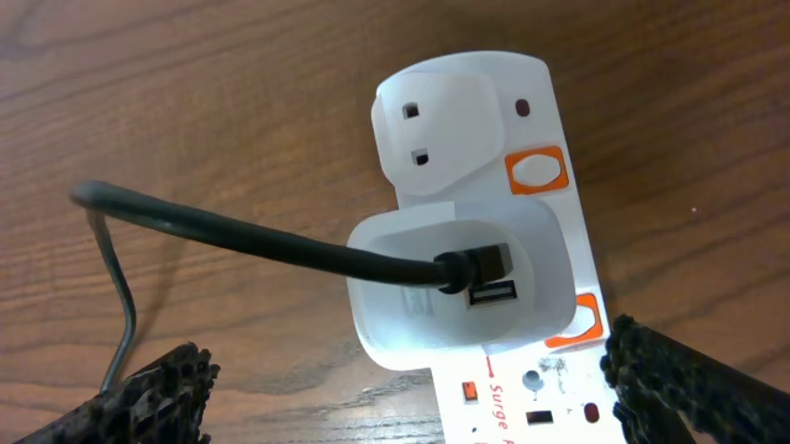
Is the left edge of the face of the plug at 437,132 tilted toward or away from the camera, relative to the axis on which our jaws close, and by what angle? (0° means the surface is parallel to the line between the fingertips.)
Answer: Away by 14 degrees.
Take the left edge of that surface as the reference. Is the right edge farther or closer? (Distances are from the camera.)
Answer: Closer.
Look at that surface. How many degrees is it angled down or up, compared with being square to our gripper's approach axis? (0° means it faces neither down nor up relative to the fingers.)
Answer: Up by 26 degrees.
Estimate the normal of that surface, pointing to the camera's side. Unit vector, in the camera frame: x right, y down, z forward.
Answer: x=-0.25, y=-0.02, z=-0.97
